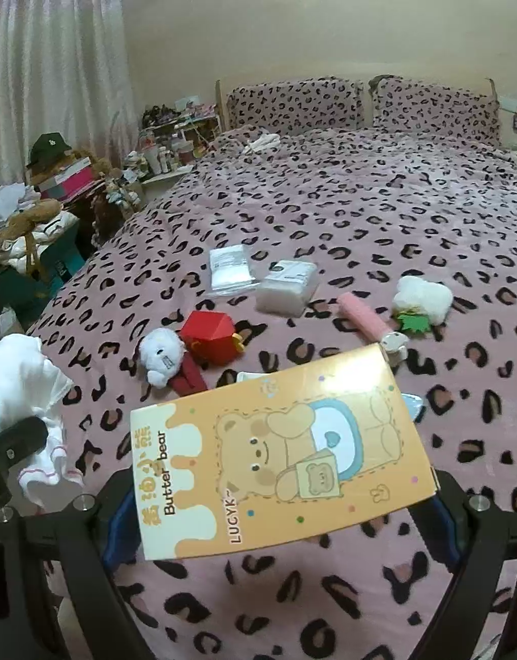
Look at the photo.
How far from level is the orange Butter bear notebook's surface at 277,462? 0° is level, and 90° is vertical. 12°.
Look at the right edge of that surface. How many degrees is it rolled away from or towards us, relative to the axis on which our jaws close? Towards us by 6°.
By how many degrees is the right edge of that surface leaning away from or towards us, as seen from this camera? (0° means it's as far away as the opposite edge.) Towards us by 7°.
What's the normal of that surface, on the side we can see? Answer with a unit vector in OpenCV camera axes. x=-0.17, y=-0.52, z=-0.83
